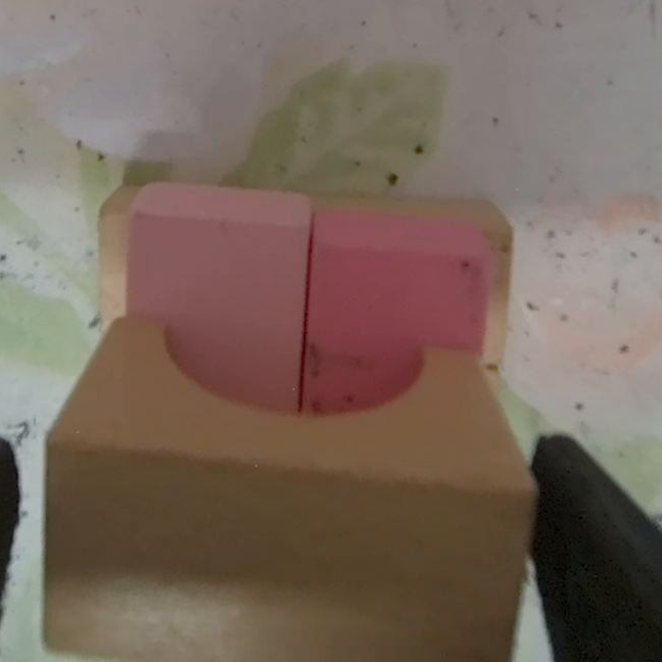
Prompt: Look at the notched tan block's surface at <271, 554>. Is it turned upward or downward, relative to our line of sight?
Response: downward

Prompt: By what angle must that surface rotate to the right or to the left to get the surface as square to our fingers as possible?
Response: turn it 4 degrees to the right

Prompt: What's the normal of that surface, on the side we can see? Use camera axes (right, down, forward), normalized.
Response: (0.02, 0.46, -0.89)

